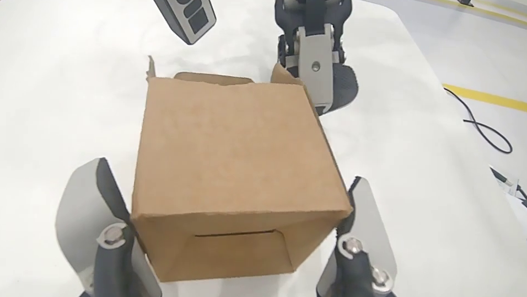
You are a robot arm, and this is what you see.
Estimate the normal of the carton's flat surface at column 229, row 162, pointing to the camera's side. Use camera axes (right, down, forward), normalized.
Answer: [0.12, -0.68, -0.72]
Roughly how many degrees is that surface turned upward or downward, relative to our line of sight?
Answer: Up by 40°.
